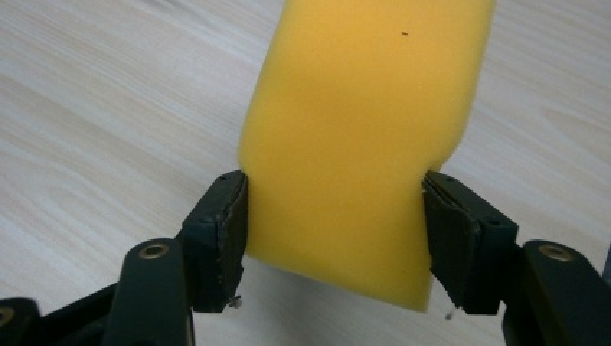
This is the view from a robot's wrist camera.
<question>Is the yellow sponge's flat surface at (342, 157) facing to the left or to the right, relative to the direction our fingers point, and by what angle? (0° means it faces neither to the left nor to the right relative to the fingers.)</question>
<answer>5° left</answer>
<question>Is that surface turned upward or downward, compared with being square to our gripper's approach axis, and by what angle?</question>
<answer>20° up</answer>
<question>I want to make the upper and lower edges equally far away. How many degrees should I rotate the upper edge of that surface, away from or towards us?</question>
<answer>turn it 4° towards us</answer>
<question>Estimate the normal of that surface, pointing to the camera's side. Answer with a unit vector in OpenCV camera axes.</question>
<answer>(-0.08, -0.03, -1.00)</answer>
